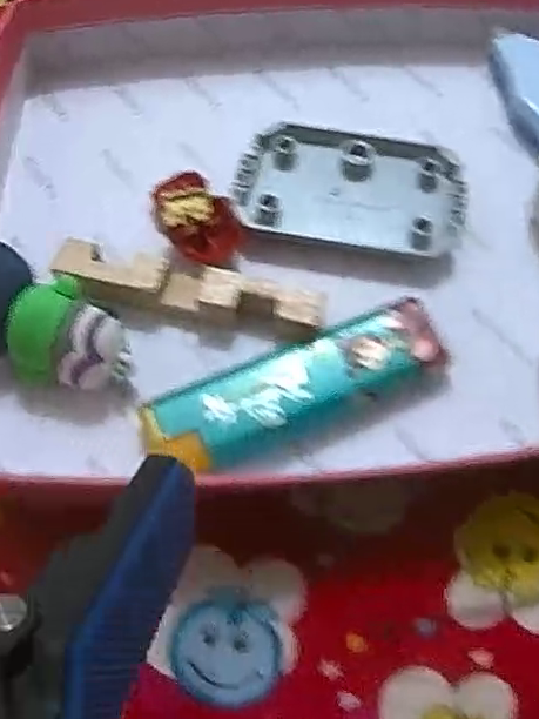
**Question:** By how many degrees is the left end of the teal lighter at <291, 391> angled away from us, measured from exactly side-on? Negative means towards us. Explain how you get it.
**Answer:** Ends: left <146, 451>; right <435, 330>
Axis, right to left (right, down, forward): x=-0.92, y=0.37, z=-0.15
Result: -10

